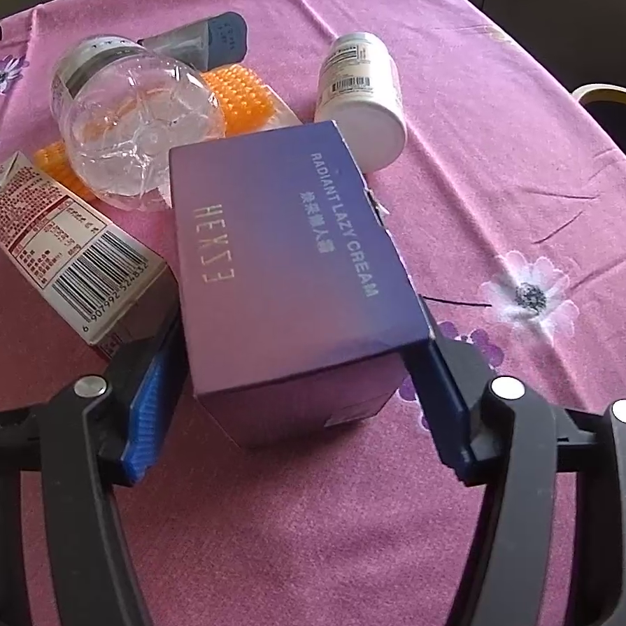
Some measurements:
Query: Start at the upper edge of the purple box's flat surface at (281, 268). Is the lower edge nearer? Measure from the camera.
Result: Yes
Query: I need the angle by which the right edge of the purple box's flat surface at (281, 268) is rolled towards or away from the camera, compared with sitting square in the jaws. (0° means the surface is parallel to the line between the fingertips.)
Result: 2 degrees towards
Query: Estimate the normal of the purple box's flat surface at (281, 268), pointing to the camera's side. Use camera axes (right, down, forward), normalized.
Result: (0.01, -0.44, -0.90)
